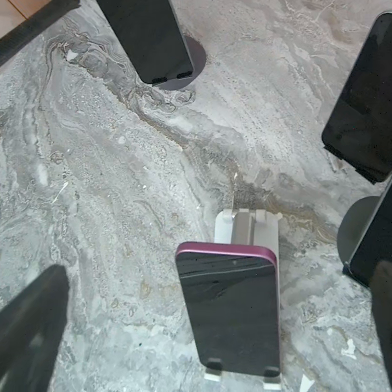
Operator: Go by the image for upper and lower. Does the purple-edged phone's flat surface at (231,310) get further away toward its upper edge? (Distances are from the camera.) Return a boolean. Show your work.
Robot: Normal (right, down, forward): [-0.22, 0.68, -0.70]
Result: false
